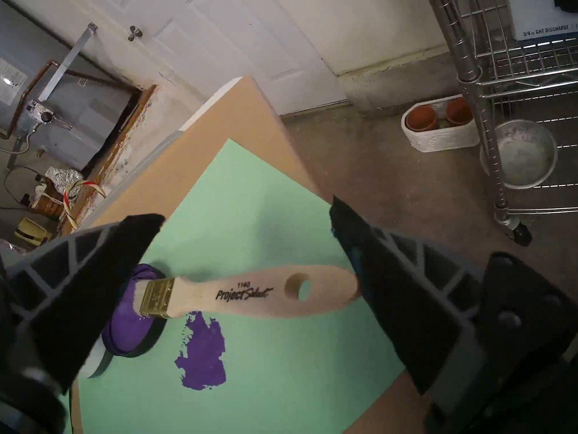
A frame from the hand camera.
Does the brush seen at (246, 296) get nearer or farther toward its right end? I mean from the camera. nearer
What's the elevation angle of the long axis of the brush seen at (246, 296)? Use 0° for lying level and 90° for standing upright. 9°
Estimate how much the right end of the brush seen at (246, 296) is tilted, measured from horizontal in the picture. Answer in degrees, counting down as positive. -5
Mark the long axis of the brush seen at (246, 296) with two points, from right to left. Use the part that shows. (358, 283) and (132, 302)
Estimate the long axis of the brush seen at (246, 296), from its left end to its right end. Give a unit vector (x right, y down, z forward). (0.91, -0.22, -0.36)
